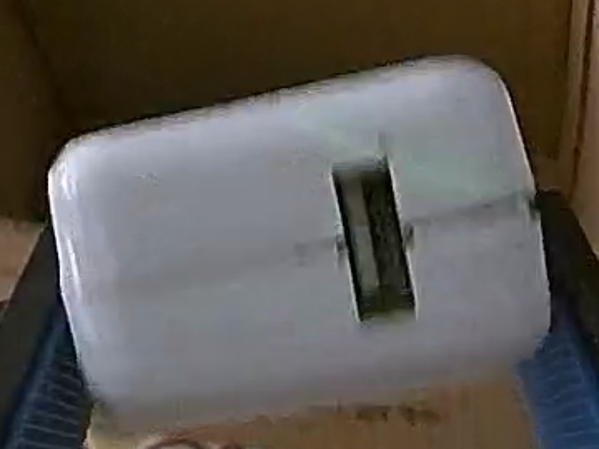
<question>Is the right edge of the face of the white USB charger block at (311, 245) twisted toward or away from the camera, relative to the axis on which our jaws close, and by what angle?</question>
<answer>Toward the camera by 2°</answer>
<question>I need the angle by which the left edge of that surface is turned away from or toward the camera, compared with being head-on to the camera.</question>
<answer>Away from the camera by 1°</answer>
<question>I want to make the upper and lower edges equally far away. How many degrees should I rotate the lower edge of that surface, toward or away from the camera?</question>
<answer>Turn it toward the camera by 2°</answer>
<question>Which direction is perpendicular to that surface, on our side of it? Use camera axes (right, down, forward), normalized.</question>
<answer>x=-0.04, y=0.02, z=-1.00</answer>
